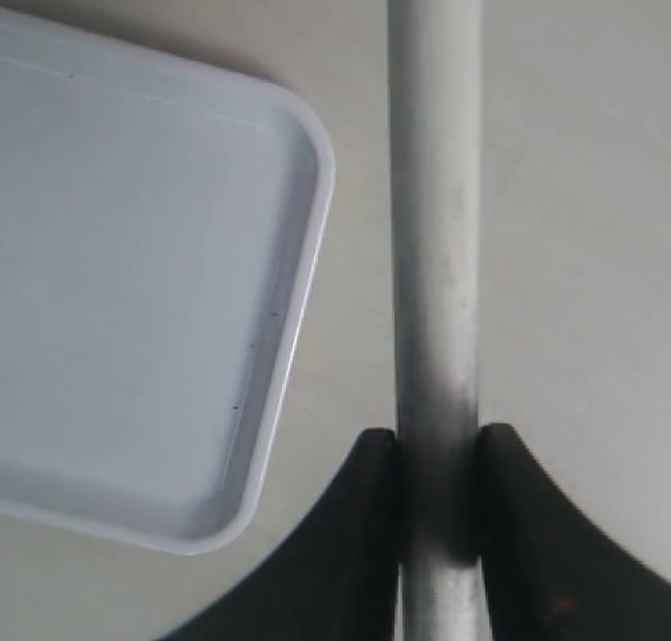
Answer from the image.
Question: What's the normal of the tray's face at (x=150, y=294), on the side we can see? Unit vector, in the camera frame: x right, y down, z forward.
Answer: [-0.12, 0.23, -0.97]

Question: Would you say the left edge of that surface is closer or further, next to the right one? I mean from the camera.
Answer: Further

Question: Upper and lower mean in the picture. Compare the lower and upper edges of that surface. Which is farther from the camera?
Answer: The lower edge

